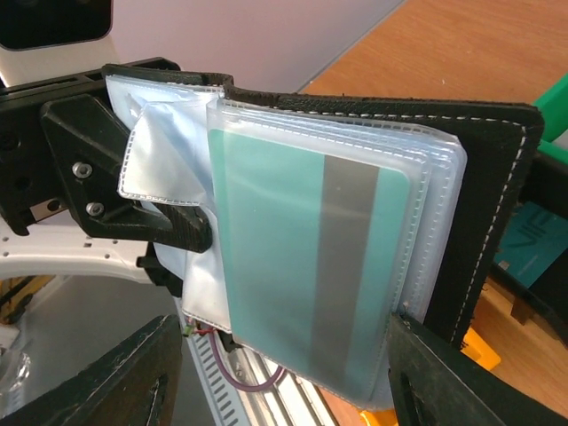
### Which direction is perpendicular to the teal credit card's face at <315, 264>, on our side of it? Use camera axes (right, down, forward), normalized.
(-0.47, 0.43, -0.77)

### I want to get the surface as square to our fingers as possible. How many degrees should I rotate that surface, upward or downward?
Turn it 3° up

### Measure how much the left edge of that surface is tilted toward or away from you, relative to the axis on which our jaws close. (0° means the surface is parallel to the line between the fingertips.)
28° away

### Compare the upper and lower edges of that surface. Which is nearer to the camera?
Upper

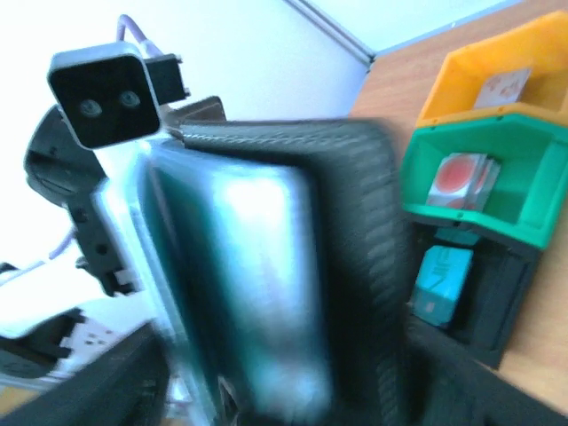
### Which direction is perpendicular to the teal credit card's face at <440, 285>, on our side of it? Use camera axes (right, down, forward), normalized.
(-0.81, -0.42, -0.40)

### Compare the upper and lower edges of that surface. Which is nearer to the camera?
Lower

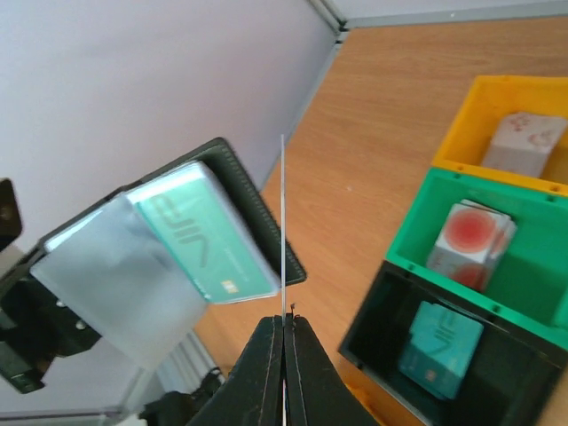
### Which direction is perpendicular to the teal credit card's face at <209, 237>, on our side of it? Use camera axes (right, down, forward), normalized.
(-0.29, 0.51, -0.81)

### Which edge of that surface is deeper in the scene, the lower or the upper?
Lower

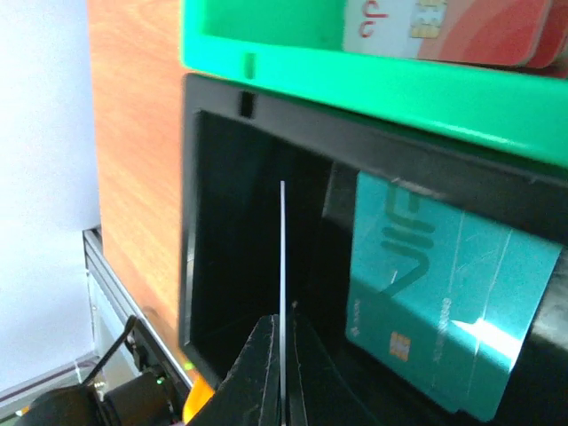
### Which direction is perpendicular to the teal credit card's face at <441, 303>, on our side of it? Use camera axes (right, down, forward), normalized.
(-0.73, 0.19, -0.66)

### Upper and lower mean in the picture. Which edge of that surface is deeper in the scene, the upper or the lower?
Lower

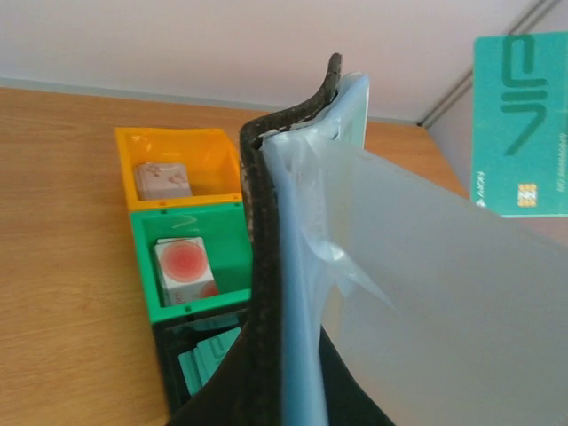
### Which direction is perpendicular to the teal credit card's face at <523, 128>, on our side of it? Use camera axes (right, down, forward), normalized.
(-0.10, 0.09, -0.99)

